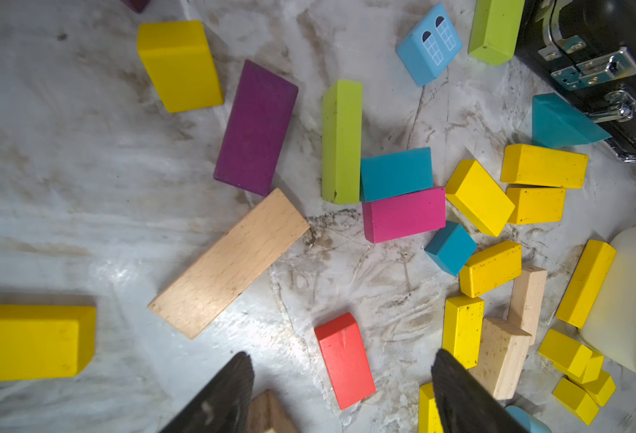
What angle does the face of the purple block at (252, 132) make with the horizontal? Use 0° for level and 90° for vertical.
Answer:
2 degrees
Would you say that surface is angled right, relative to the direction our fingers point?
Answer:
yes
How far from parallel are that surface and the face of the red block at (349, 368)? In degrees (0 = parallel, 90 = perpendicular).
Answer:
1 degree
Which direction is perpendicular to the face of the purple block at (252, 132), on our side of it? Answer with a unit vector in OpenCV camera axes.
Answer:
[0.22, 0.13, -0.97]
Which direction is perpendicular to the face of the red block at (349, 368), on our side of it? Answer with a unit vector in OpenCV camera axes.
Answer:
[0.22, 0.13, -0.97]
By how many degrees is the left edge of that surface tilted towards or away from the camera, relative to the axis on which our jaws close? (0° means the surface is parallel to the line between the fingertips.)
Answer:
19 degrees towards
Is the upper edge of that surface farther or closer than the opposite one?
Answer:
closer
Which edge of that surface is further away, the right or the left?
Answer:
right
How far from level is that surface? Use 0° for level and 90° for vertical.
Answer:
1 degree
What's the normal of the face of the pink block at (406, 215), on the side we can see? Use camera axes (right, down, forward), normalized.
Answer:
[0.24, 0.16, -0.96]
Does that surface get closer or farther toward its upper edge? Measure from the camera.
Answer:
closer
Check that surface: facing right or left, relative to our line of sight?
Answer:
right
